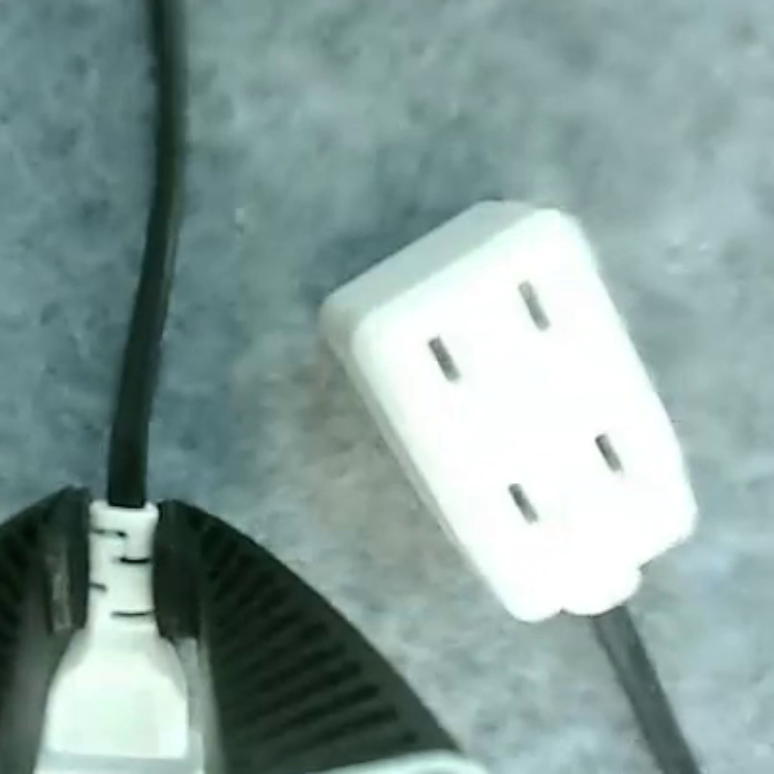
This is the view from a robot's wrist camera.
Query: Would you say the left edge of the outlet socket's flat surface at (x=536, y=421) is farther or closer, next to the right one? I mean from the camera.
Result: closer
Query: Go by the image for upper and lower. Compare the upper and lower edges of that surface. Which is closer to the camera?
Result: the upper edge
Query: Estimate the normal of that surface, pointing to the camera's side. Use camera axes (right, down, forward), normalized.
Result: [0.28, 0.18, -0.94]
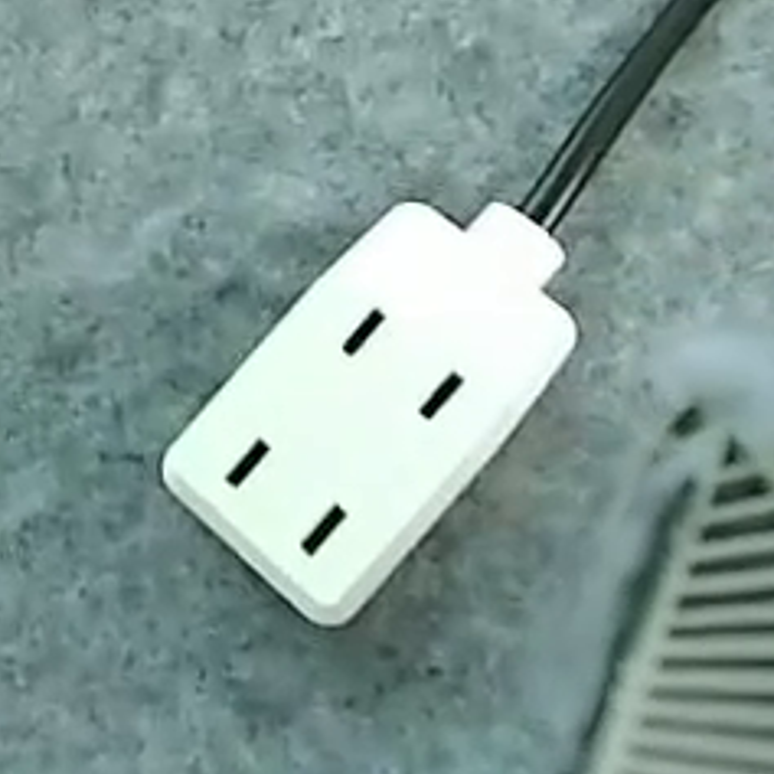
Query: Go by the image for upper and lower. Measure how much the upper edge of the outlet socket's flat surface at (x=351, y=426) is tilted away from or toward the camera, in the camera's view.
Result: away from the camera by 7 deg
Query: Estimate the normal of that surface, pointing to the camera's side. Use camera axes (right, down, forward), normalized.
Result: [-0.01, -0.14, -0.99]
